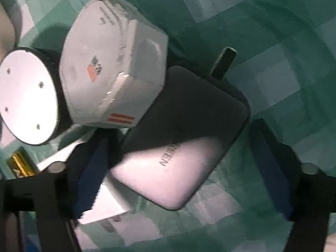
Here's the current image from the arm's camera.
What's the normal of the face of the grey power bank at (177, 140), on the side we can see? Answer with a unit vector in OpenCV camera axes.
x=-0.13, y=0.26, z=-0.96
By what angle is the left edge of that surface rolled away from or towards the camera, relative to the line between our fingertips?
Away from the camera by 4°
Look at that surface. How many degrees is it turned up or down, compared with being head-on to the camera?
Down by 19°
